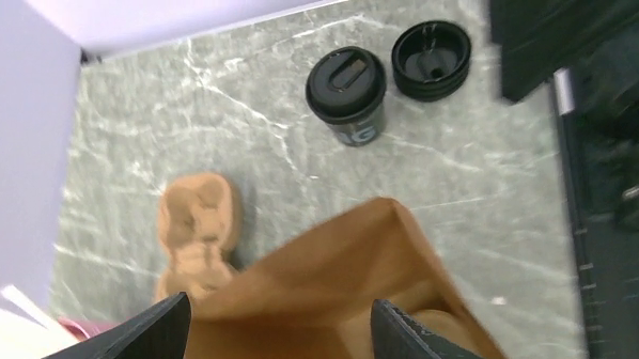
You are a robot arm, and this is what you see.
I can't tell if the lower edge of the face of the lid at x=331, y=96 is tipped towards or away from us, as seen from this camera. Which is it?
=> towards
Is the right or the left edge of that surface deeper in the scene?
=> left
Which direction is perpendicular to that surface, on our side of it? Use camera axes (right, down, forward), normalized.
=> [-0.27, -0.41, -0.87]
